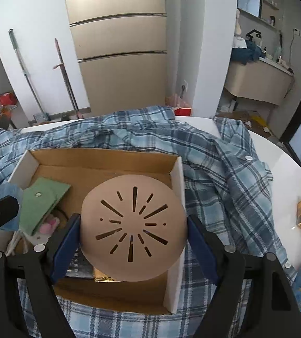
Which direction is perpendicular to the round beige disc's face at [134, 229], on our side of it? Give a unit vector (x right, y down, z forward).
(0.12, -0.50, -0.86)
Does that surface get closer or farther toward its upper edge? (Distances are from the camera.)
Farther
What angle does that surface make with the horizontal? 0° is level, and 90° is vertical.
6°
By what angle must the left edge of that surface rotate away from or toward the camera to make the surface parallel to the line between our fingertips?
Turn it 1° away from the camera
